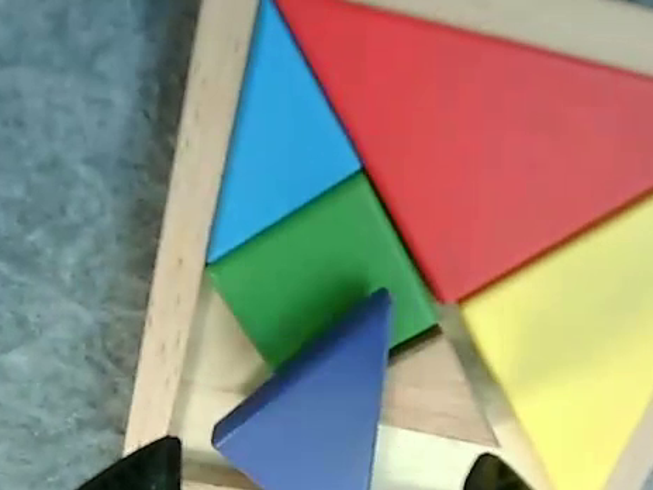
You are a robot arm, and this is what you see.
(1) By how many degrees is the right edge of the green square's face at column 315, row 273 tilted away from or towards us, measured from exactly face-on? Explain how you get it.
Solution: Normal (right, down, forward): (0.17, 0.25, -0.96)
Result: Away from us by 9°
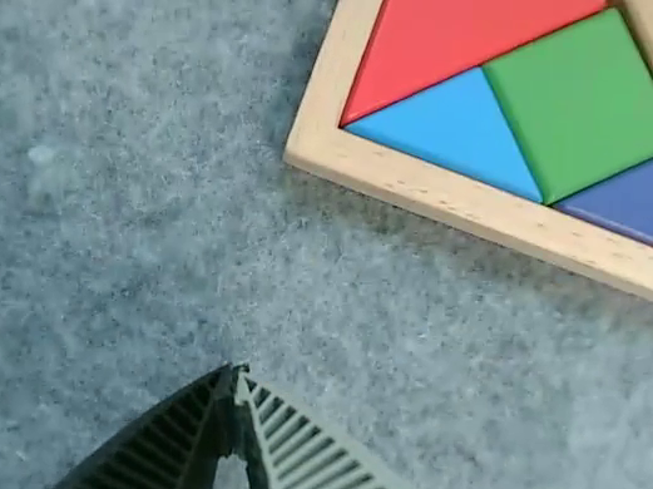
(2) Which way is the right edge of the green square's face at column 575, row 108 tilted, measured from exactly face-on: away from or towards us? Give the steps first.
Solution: Normal (right, down, forward): (0.16, -0.15, -0.98)
Result: Away from us
